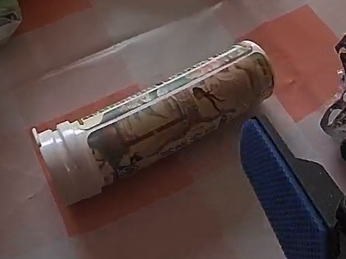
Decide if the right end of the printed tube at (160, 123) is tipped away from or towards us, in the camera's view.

away

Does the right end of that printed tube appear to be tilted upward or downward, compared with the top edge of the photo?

up

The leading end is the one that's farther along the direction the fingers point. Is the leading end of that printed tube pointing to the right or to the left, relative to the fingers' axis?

right

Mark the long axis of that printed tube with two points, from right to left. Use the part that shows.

(271, 62) and (44, 176)

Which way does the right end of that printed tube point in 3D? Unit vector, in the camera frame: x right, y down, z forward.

x=0.86, y=-0.44, z=0.28

